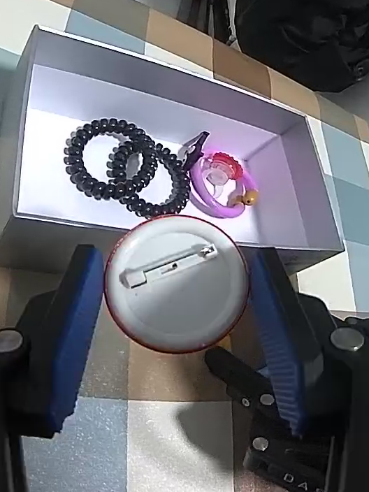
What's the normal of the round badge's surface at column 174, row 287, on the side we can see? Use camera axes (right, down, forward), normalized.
[0.00, -0.27, -0.96]

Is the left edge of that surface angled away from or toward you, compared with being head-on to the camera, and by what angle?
2° away.

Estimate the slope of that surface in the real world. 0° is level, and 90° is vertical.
33°.

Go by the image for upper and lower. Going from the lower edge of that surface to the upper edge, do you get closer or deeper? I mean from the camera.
Deeper.

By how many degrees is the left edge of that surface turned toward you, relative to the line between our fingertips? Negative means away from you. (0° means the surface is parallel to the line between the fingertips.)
-2

